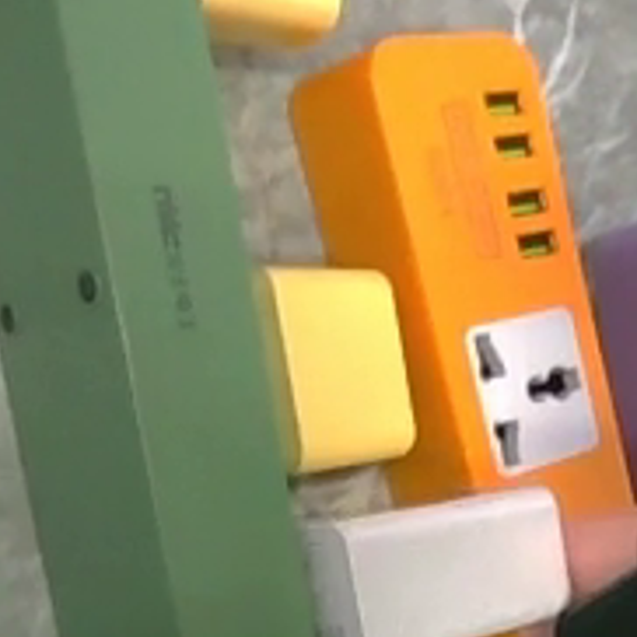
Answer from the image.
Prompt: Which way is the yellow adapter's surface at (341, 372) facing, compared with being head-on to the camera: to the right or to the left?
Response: Right.

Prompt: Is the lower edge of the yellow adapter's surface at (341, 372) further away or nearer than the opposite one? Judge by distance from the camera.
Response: Nearer.

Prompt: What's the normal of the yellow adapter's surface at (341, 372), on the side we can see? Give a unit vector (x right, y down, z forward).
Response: (0.58, -0.19, -0.79)

